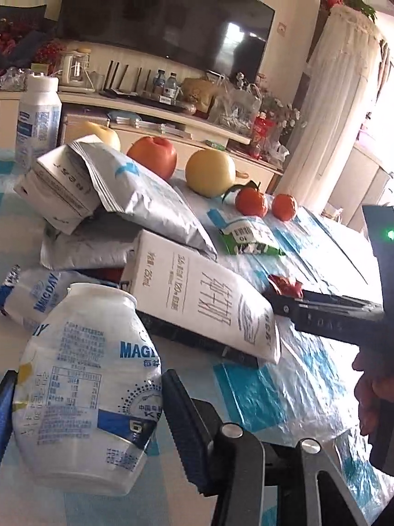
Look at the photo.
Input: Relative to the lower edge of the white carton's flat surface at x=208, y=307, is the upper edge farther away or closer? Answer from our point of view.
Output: farther away
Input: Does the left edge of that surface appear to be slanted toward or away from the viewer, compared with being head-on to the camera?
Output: toward
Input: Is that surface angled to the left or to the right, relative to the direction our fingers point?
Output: right
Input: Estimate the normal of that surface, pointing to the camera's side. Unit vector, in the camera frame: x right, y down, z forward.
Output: (0.64, -0.39, -0.66)
